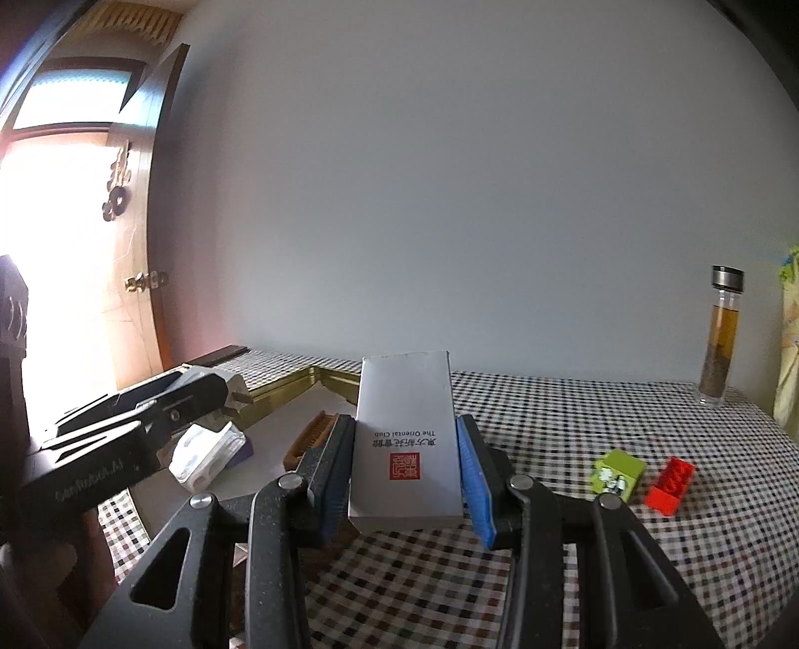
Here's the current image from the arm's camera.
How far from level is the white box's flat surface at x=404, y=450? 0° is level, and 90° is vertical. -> 33 degrees
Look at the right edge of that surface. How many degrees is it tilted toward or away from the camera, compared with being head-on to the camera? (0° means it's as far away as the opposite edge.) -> 5 degrees toward the camera
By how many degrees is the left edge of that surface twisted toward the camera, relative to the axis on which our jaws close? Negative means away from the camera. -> -5
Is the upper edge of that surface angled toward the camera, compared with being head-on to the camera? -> no
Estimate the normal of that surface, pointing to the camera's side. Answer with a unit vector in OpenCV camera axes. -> (-0.10, -0.71, -0.70)
